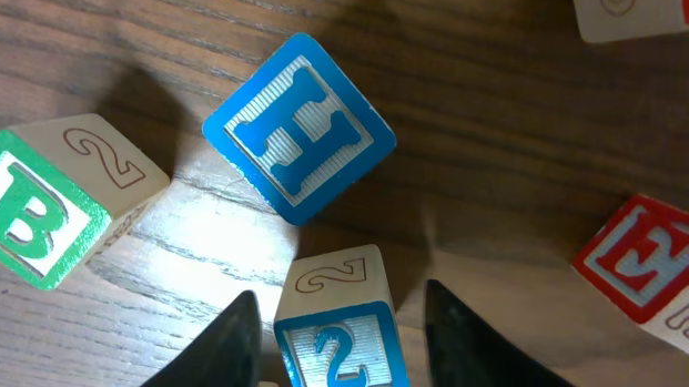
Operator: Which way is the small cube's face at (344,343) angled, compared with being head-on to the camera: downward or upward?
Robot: down
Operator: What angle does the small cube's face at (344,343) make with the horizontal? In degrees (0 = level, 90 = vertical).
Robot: 3°
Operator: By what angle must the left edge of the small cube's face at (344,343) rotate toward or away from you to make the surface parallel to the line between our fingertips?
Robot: turn it 2° toward me
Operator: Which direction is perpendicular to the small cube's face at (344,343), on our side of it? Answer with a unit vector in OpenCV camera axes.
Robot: x=0.00, y=0.26, z=-0.97
